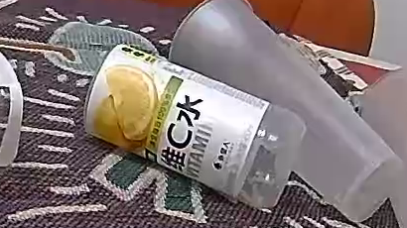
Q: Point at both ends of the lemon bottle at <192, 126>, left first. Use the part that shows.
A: <94, 76> and <288, 179>
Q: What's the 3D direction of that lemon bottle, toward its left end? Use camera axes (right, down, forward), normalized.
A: x=-0.89, y=-0.45, z=0.11
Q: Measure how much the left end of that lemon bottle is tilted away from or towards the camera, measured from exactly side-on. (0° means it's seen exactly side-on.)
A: away by 7°
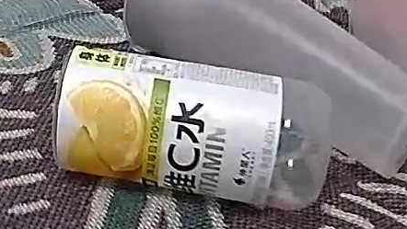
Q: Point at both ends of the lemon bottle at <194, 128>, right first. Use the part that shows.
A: <328, 163> and <57, 95>
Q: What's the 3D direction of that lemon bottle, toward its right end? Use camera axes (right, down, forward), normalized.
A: x=0.97, y=0.23, z=0.03
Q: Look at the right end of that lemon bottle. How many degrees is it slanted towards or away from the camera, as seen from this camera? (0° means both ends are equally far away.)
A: away by 1°
